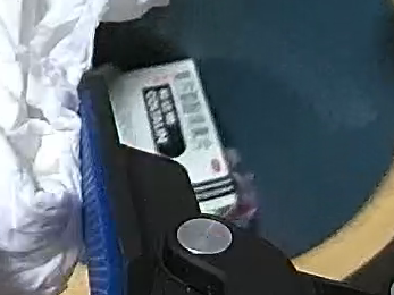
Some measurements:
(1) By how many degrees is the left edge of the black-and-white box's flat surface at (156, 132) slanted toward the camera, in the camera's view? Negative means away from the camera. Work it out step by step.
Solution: Normal (right, down, forward): x=-0.02, y=-0.57, z=-0.82
Result: -5
